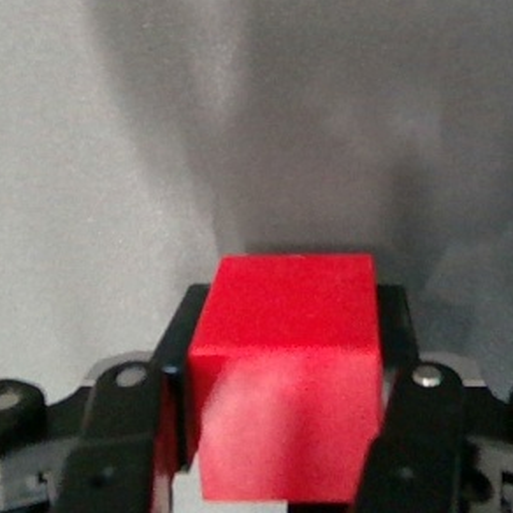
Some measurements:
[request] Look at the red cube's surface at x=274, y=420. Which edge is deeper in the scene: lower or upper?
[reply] the lower edge
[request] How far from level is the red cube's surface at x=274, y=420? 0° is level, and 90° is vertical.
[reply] 13 degrees
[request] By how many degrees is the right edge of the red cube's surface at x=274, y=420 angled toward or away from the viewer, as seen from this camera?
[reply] toward the viewer by 5 degrees
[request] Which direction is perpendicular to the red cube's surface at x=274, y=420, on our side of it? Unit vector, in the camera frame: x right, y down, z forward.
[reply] (-0.11, 0.37, -0.92)
